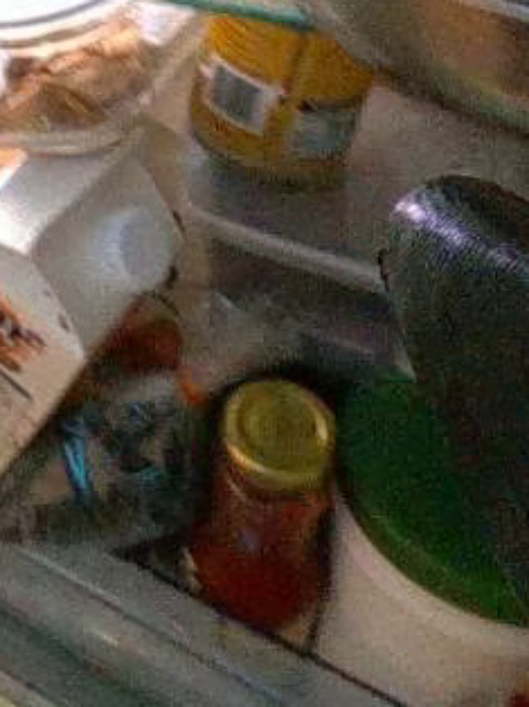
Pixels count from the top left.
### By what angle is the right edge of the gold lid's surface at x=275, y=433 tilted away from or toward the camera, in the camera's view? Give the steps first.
Normal (right, down, forward): x=0.04, y=-0.50, z=-0.86
Result: away by 3°

